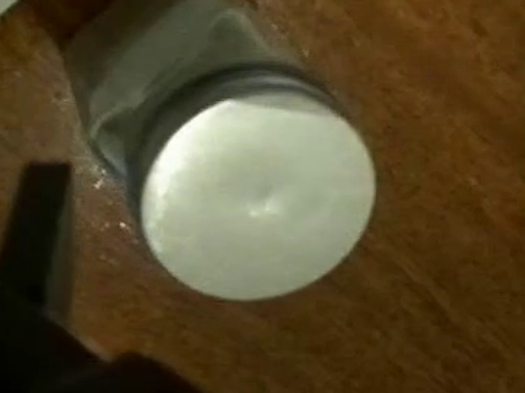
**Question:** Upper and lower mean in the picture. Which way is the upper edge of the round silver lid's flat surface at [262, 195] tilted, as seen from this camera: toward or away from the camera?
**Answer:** toward

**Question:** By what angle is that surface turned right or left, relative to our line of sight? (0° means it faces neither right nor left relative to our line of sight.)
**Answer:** 15° right

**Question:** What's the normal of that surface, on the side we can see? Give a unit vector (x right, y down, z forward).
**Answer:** [0.23, 0.47, -0.85]

